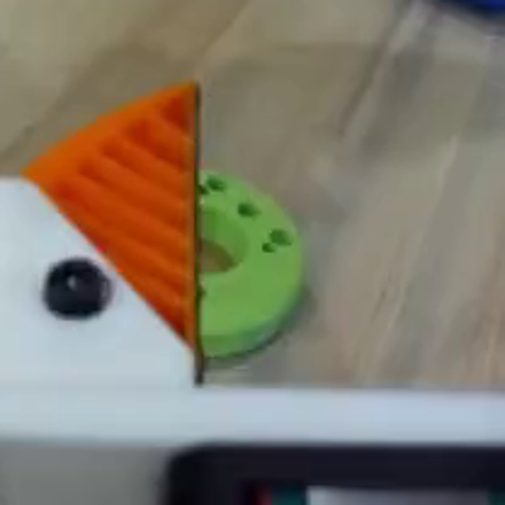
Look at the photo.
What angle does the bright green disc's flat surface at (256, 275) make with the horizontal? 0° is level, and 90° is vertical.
1 deg
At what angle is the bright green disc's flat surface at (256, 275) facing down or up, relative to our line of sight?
up by 41 deg
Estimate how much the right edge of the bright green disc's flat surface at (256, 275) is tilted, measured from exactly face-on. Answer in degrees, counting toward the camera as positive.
-15
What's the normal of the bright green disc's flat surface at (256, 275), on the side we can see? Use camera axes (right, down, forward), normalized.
x=0.19, y=-0.66, z=-0.72
